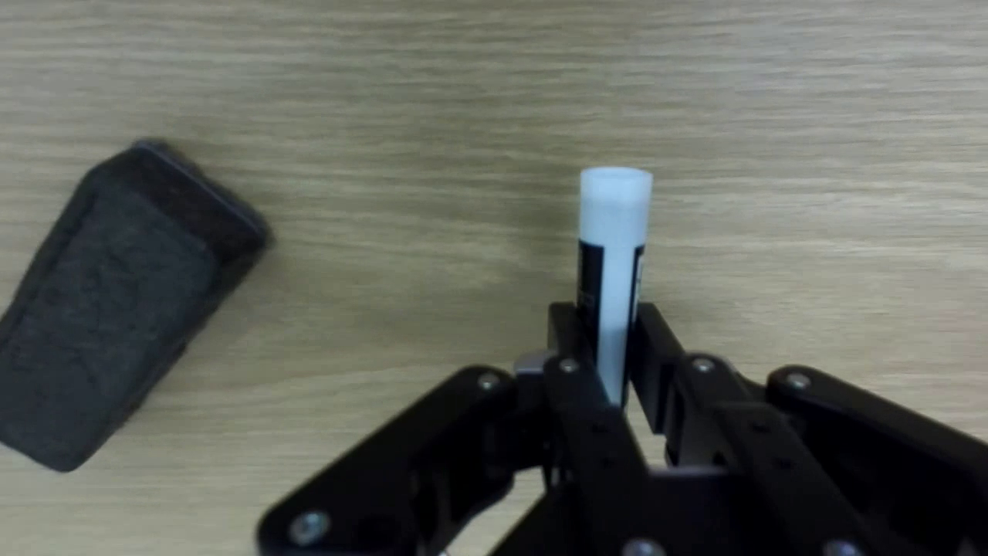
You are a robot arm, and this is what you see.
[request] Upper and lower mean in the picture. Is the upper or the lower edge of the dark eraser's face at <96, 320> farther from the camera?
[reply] the lower edge
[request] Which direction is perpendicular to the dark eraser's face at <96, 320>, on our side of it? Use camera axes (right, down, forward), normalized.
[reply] (-0.02, 0.44, -0.90)
